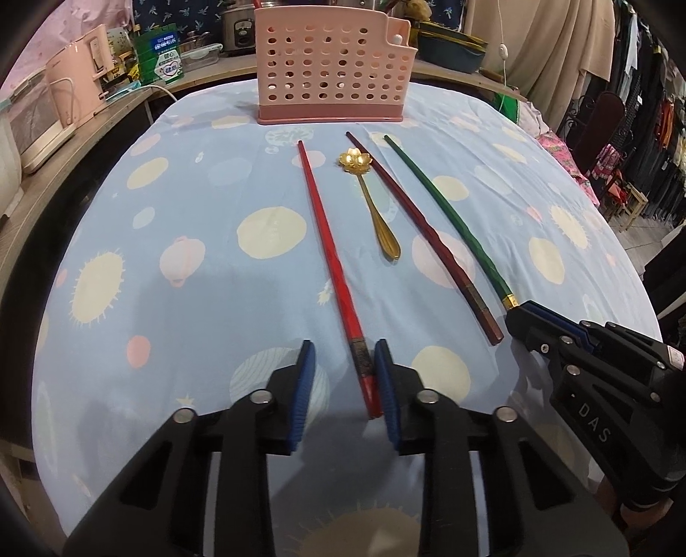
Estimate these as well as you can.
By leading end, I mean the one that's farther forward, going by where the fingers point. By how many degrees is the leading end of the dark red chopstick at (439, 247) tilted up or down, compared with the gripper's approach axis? up by 43°
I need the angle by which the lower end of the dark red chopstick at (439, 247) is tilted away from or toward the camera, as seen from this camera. toward by 30°
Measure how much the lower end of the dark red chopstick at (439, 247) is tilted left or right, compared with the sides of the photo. right by 35°
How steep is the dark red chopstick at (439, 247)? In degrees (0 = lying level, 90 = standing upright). 1°
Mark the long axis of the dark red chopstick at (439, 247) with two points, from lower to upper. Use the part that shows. (499, 342) and (370, 159)
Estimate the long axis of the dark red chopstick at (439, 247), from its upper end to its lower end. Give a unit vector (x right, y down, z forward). x=0.36, y=0.79, z=-0.49
